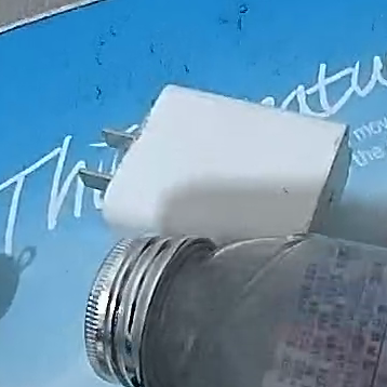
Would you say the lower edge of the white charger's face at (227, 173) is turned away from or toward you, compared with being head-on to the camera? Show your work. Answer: Normal (right, down, forward): [-0.17, -0.51, -0.84]
Result: Toward me.
